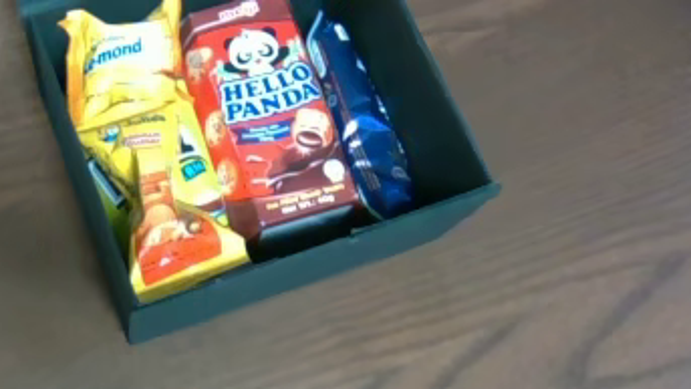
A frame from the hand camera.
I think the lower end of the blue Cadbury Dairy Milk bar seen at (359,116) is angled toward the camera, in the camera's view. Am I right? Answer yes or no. Yes
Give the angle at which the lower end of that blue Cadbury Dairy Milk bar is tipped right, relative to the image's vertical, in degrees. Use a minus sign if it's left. 22
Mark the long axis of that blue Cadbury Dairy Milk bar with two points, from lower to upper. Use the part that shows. (398,214) and (319,14)
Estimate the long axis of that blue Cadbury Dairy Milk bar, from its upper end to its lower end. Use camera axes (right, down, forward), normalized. (0.36, 0.89, -0.28)
